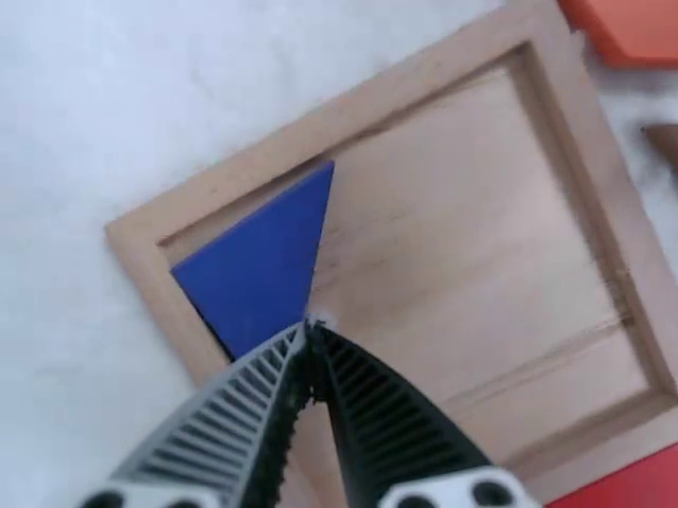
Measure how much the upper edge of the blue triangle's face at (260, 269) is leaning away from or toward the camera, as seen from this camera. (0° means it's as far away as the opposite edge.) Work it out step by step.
Normal (right, down, forward): x=0.01, y=0.08, z=-1.00
Result: 7° toward
